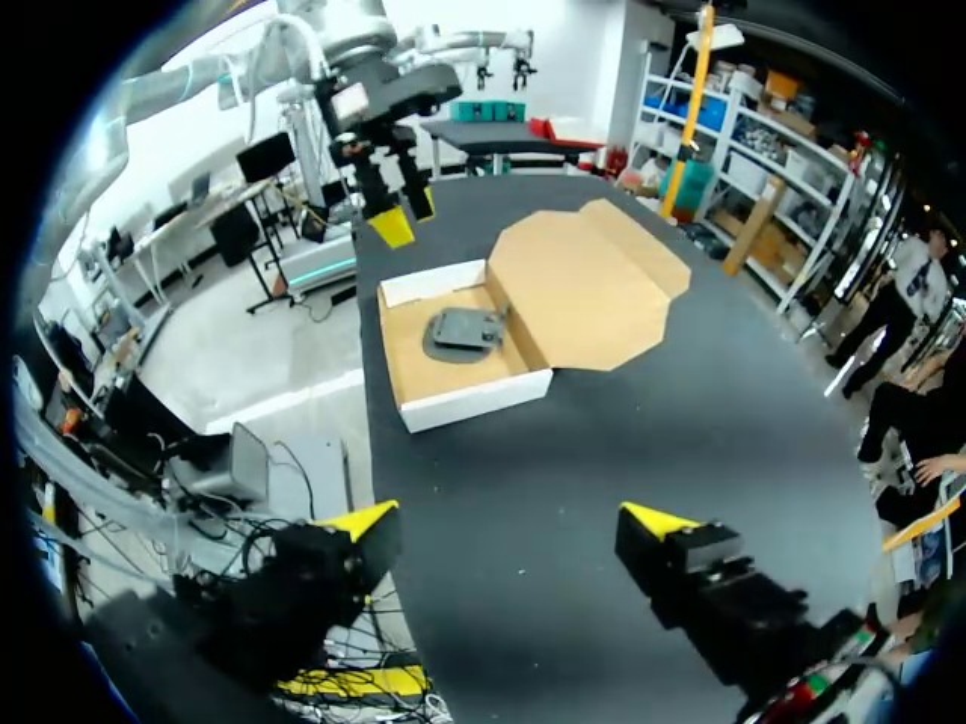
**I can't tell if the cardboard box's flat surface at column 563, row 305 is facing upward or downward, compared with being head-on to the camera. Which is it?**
up

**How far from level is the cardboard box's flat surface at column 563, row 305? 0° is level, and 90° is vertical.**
21°

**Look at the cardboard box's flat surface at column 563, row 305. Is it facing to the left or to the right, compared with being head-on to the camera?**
left

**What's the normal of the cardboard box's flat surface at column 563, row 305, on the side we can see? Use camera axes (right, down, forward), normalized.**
[-0.34, -0.47, -0.81]

